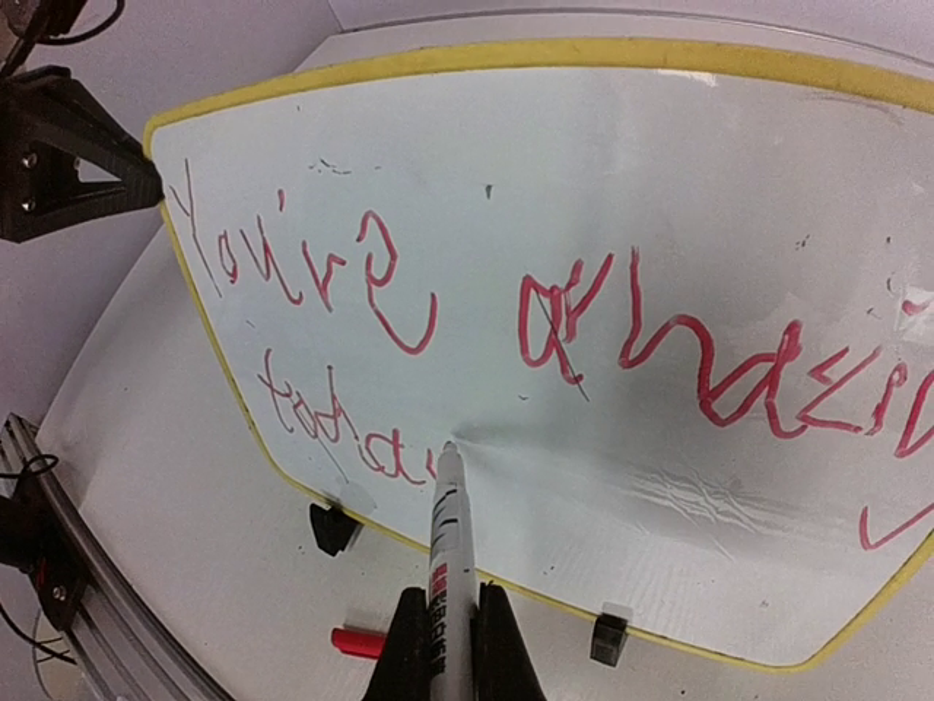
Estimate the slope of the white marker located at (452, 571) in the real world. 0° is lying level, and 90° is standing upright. 43 degrees
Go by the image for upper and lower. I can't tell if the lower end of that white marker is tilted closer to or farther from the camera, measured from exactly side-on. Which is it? closer to the camera
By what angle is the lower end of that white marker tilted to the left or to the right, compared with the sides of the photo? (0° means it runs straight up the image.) 1 degree to the left
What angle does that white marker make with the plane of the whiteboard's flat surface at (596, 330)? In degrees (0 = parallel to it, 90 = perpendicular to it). 52 degrees
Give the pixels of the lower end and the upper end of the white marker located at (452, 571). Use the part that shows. (450, 700) and (453, 441)
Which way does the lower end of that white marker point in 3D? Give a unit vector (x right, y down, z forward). x=0.02, y=0.25, z=-0.97
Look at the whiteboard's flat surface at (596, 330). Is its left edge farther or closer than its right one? farther
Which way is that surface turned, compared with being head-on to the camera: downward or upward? downward
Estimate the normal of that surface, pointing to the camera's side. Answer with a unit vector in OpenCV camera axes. x=-0.48, y=0.56, z=-0.68
